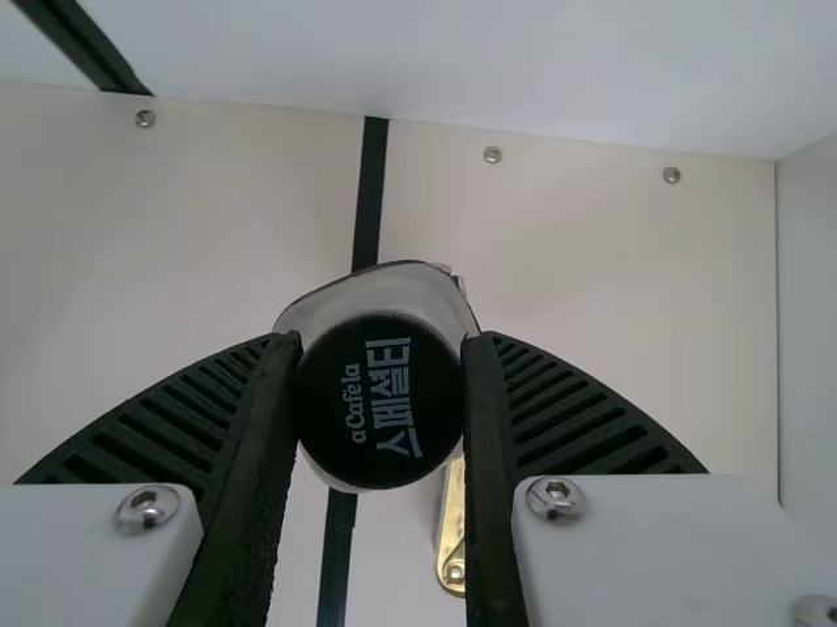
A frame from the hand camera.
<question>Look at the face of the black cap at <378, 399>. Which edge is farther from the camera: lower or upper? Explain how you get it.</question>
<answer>Normal (right, down, forward): (0.02, 0.23, -0.97)
Result: Lower</answer>
